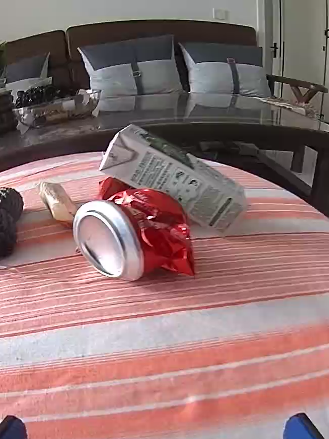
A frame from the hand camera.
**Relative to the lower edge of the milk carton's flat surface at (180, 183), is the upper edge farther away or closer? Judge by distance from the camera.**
closer

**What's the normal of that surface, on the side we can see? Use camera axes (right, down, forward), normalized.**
x=-0.11, y=0.38, z=-0.92

